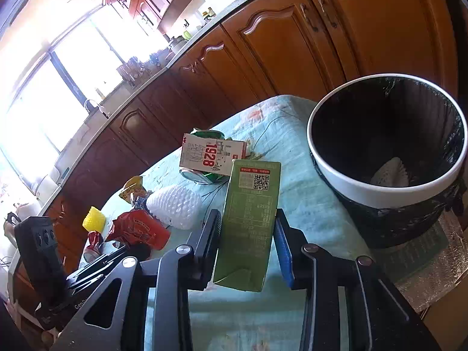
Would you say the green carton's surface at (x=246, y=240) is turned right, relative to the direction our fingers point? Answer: no
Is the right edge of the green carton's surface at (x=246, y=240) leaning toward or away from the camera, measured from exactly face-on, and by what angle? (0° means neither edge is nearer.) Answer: 7 degrees toward
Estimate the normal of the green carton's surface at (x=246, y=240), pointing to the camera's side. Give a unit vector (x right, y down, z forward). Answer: x=-0.18, y=-0.31, z=-0.93
